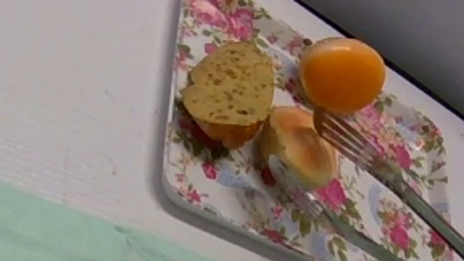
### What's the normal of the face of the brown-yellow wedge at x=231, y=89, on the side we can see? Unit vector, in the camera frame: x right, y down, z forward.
[0.05, -0.82, -0.58]

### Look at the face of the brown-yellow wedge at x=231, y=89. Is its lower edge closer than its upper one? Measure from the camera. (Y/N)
Y

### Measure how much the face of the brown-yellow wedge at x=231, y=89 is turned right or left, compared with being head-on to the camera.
right by 5 degrees

